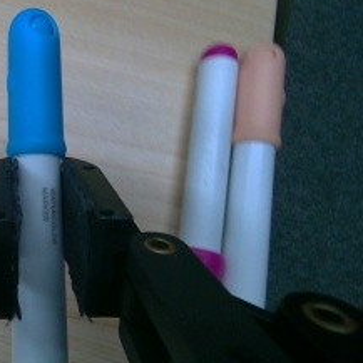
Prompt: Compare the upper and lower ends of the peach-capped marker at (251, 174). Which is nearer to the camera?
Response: Lower

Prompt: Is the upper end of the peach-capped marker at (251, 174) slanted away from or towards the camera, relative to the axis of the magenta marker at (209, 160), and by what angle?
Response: 0 degrees

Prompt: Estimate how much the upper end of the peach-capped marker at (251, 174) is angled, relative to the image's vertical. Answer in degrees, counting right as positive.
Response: 5

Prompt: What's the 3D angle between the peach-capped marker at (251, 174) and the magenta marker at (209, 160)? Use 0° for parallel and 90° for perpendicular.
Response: 1 degree

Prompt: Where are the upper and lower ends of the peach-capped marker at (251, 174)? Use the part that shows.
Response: (262, 44) and (241, 302)

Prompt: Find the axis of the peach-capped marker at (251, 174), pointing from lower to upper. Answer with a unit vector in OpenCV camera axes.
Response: [0.12, -0.95, 0.29]

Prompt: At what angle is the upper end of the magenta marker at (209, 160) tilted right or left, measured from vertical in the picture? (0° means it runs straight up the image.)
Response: Right by 5 degrees

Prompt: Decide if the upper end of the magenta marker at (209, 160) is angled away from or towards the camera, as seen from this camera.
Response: Away

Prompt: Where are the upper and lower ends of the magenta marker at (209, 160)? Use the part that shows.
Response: (220, 44) and (197, 274)

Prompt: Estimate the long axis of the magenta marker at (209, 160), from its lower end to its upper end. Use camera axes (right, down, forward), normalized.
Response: [0.11, -0.95, 0.30]

